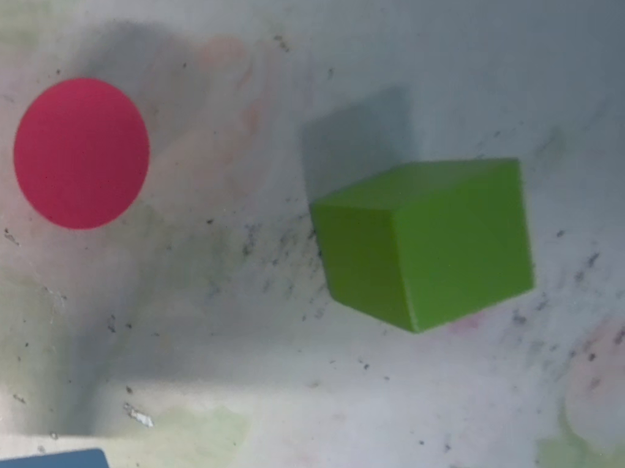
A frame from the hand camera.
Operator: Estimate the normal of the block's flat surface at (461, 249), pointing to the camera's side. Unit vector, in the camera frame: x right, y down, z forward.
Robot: (0.53, 0.12, -0.84)
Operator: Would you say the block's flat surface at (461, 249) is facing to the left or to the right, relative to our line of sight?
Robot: right
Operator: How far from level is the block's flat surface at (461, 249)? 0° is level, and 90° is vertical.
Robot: 1 deg
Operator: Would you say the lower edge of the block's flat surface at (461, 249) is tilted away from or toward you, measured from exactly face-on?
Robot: away
